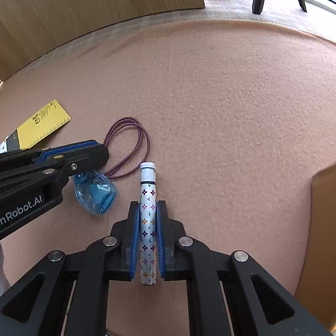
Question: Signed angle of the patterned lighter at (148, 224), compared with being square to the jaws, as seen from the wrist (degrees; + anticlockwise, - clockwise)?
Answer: 1

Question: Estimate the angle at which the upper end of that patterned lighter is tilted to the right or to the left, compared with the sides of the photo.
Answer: 1 degree to the left

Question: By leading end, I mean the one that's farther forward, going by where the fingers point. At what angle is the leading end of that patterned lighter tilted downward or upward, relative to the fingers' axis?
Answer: 58 degrees upward

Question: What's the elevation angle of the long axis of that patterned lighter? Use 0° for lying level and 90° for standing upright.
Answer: 0 degrees

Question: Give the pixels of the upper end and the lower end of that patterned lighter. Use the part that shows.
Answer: (147, 162) and (148, 284)

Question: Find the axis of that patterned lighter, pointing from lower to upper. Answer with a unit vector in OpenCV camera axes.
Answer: (-0.04, -0.96, 0.26)

